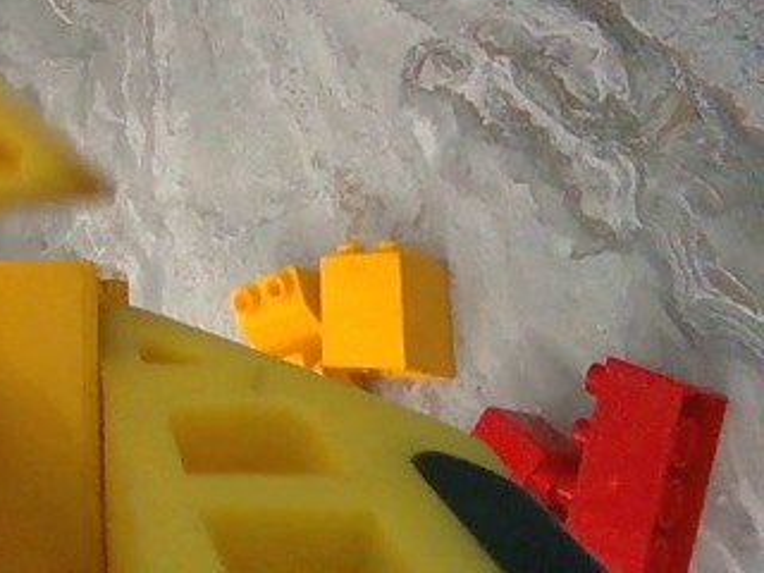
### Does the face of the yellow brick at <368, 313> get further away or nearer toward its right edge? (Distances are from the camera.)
nearer

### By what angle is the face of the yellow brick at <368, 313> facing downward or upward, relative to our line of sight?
8° up

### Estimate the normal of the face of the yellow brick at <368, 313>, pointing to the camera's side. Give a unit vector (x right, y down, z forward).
(-0.49, -0.13, -0.86)

